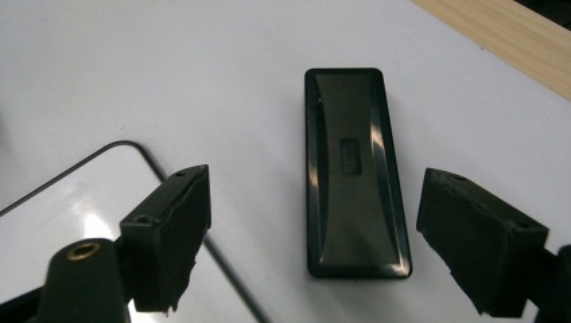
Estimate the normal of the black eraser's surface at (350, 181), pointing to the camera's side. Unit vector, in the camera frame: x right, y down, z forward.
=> x=-0.05, y=-0.38, z=-0.92
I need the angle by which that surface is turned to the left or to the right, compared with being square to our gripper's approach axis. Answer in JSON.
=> {"direction": "left", "degrees": 4}
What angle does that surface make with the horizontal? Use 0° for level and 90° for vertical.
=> 3 degrees
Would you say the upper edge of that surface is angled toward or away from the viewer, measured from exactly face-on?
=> away
